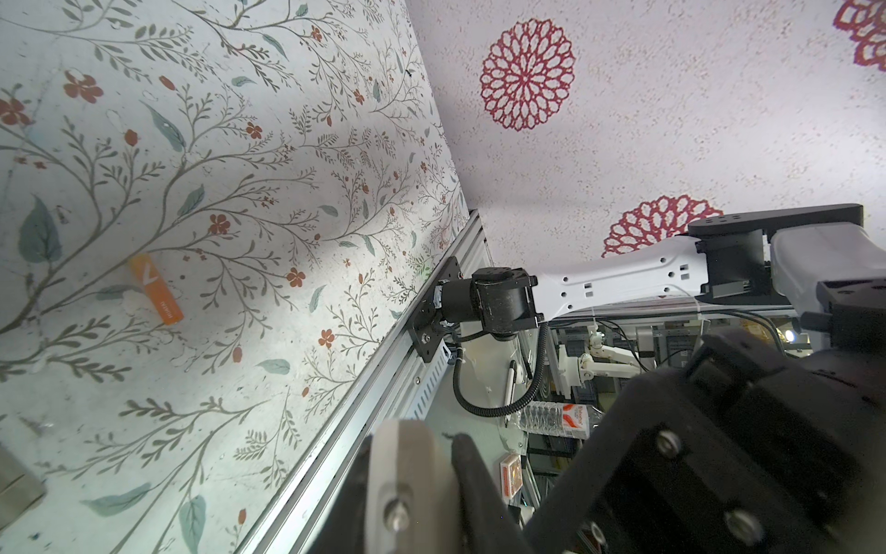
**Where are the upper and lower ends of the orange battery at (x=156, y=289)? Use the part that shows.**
(x=136, y=255) and (x=175, y=322)

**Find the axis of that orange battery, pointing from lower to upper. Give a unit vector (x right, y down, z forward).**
[-0.36, -0.90, -0.25]

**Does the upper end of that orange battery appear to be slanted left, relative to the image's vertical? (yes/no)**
yes

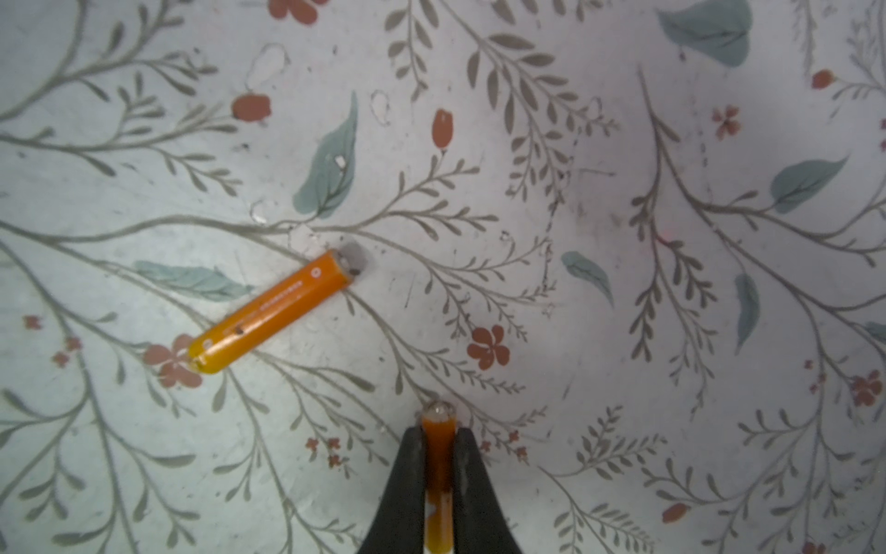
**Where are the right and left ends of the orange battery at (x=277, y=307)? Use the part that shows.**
(x=346, y=261) and (x=191, y=365)

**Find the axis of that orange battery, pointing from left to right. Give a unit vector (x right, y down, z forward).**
[0.84, -0.54, 0.05]

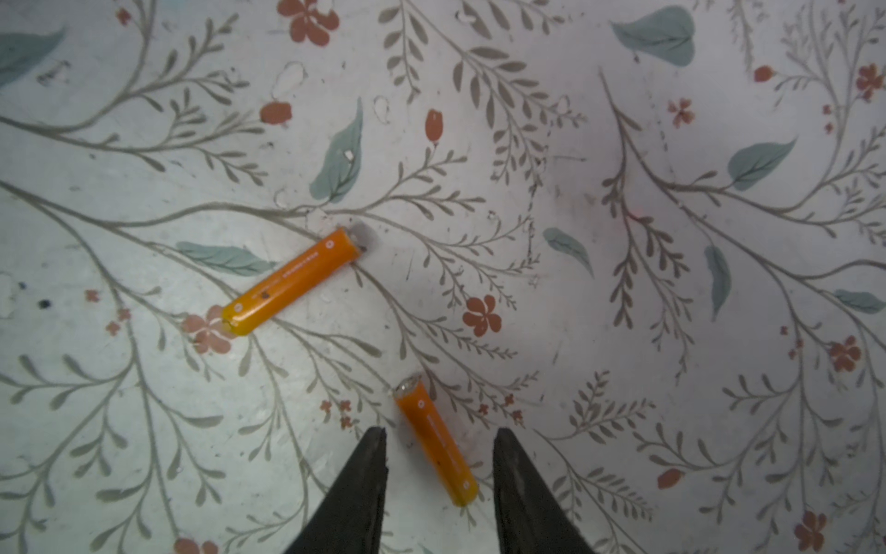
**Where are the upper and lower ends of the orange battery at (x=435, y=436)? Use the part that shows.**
(x=405, y=379) and (x=469, y=503)

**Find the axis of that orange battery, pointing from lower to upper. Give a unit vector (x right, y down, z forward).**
[-0.46, -0.88, -0.11]

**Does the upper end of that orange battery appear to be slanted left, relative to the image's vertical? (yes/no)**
yes

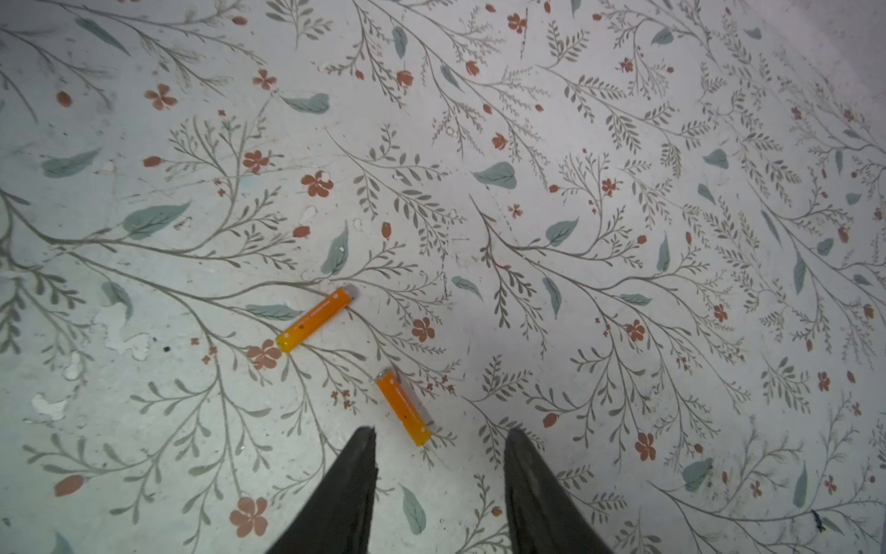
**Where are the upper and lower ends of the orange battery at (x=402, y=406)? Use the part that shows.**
(x=381, y=372) and (x=425, y=442)

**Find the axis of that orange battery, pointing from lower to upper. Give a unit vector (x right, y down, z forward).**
[-0.55, -0.83, -0.04]

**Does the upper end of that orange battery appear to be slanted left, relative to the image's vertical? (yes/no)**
yes

